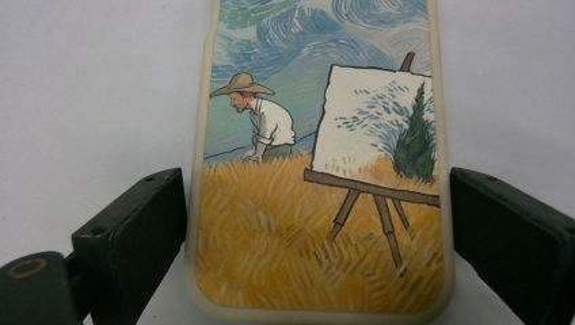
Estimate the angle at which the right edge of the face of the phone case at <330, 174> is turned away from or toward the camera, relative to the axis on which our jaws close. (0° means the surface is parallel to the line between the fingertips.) toward the camera by 2 deg
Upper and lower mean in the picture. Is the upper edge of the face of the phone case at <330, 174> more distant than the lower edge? yes
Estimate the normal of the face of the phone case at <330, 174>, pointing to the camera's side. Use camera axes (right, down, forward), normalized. (-0.02, -0.19, -0.98)
